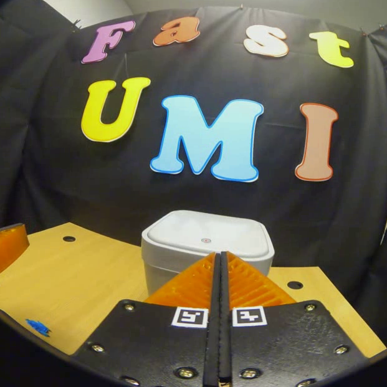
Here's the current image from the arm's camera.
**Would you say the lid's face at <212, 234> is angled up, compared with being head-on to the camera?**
yes

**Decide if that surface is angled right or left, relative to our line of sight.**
right

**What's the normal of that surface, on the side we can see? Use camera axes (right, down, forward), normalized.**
(0.11, -0.98, -0.18)

